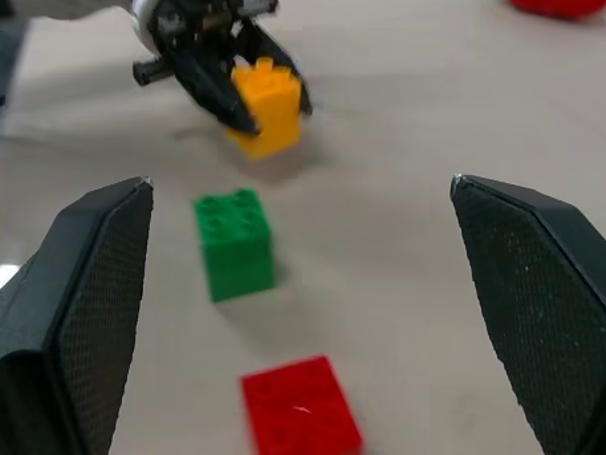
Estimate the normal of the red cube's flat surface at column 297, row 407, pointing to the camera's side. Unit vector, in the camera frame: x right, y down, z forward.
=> (0.12, -0.67, -0.73)
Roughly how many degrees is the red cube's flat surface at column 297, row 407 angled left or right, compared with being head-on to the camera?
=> Right by 7 degrees.
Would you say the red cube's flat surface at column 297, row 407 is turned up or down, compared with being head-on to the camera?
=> Up.
